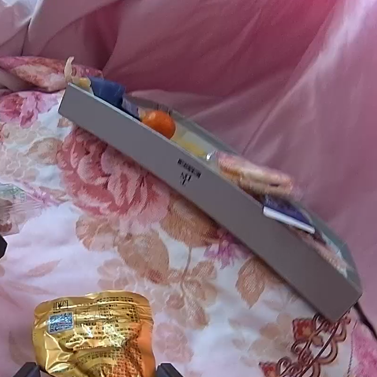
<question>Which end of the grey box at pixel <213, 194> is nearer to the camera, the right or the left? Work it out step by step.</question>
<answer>Ends: left <61, 97>; right <349, 311>
Axis, right to left (right, down, forward): [-0.79, -0.57, 0.24]
Result: Right.</answer>
